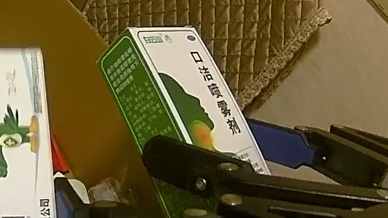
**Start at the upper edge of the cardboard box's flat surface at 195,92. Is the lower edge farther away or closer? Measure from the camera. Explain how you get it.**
Normal (right, down, forward): x=0.66, y=-0.47, z=-0.58
Result: closer

